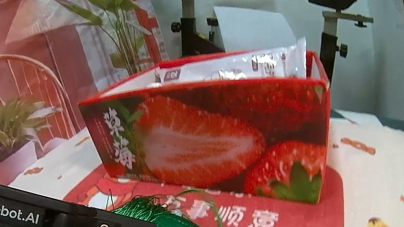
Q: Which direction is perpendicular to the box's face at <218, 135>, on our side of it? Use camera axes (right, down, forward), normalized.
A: [-0.38, 0.38, -0.84]
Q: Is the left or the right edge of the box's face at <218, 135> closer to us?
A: the right edge
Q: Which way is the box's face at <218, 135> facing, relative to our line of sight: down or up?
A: down
